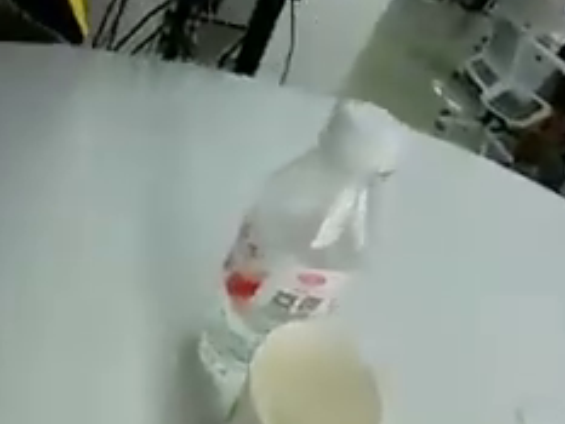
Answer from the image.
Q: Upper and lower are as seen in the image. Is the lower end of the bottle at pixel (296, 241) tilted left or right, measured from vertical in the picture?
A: Left
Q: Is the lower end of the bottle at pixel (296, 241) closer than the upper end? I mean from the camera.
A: Nope
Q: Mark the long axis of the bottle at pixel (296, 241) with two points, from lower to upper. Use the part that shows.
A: (209, 373) and (385, 111)
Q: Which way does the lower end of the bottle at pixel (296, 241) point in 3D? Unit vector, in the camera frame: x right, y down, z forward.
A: [-0.47, 0.77, 0.44]
